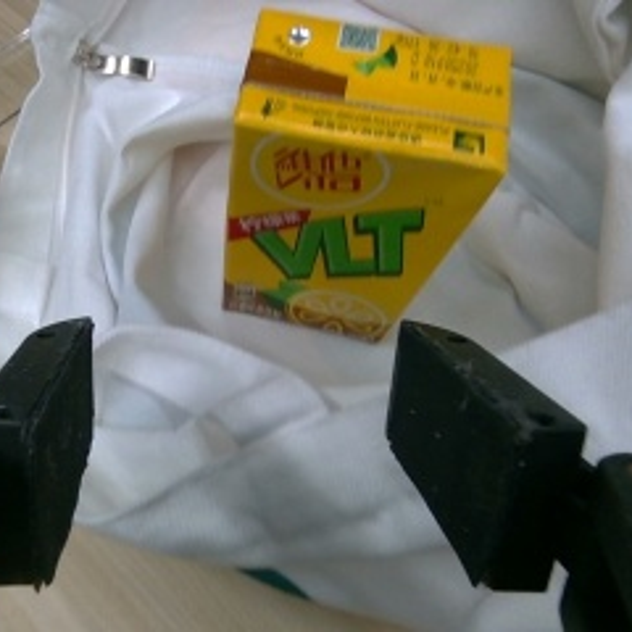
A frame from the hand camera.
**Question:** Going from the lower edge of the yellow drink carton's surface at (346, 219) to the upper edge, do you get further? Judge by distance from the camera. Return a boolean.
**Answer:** false

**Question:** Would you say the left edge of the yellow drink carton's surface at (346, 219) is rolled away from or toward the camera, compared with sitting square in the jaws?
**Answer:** away

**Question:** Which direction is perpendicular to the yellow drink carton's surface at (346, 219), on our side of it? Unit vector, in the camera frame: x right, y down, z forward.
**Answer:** x=-0.16, y=0.87, z=-0.46

